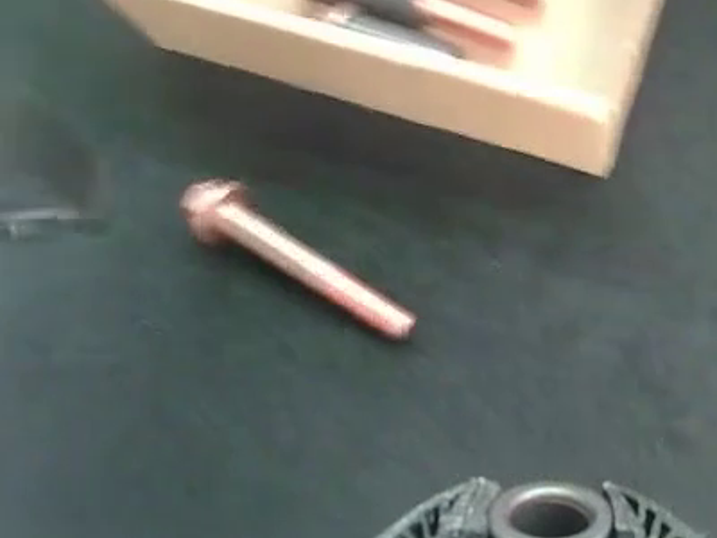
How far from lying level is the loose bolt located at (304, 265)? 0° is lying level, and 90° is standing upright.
6°.
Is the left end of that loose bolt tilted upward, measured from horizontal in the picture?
Yes.
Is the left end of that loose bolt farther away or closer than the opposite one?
Farther away.
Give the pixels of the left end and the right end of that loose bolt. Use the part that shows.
(185, 191) and (411, 332)
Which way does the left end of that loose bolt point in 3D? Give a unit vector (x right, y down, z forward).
x=-0.81, y=-0.51, z=0.28
